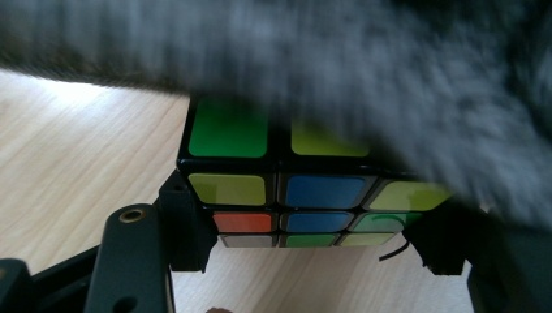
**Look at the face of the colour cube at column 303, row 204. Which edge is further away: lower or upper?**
Lower.

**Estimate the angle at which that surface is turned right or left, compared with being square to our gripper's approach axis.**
Left by 1°.

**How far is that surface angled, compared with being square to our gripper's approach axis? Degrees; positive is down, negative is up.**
37

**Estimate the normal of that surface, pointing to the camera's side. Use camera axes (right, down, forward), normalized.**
(-0.02, 0.83, -0.56)

